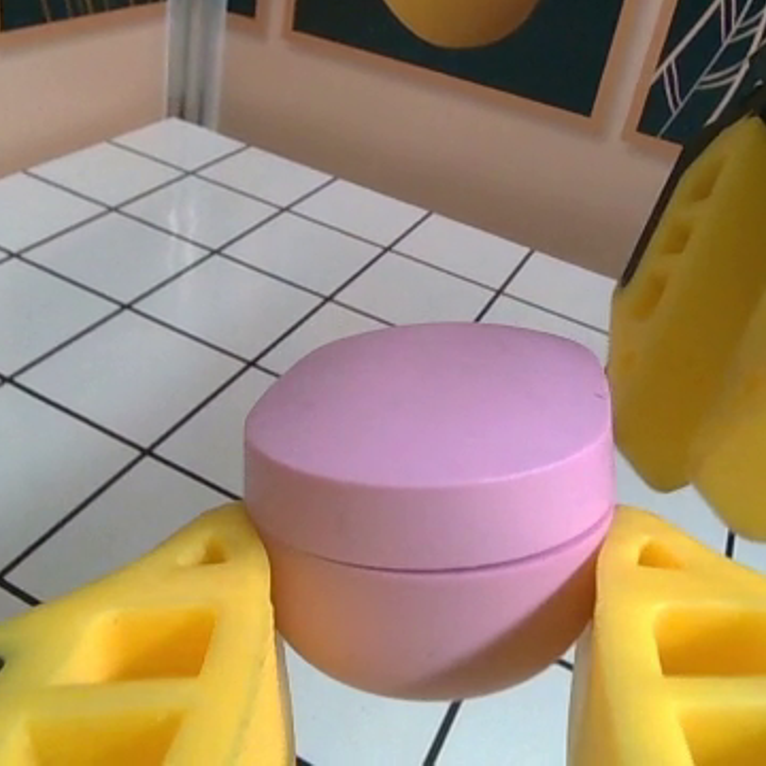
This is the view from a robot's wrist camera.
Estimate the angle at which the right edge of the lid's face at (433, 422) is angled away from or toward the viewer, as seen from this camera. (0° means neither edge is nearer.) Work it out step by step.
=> Normal (right, down, forward): [-0.05, -0.90, -0.43]
Result: 4° toward
